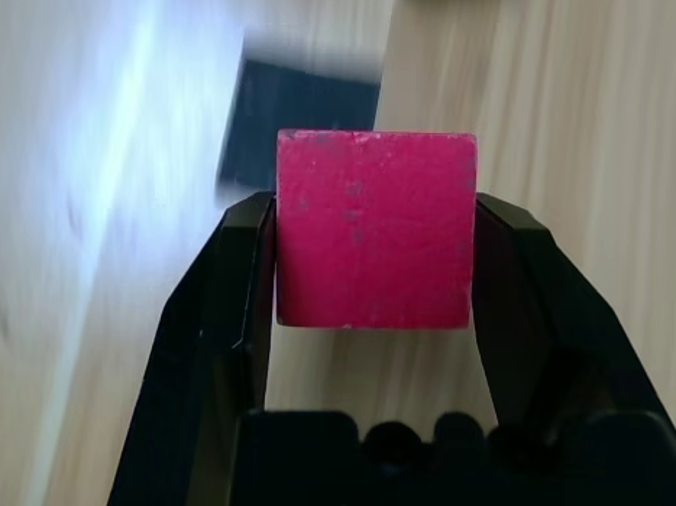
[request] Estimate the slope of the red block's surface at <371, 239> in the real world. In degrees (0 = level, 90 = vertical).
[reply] 14°
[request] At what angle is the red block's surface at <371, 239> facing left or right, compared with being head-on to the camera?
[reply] 5° right
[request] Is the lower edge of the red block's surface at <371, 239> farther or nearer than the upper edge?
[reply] Farther
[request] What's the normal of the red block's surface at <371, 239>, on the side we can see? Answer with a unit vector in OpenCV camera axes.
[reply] x=0.03, y=0.18, z=-0.98
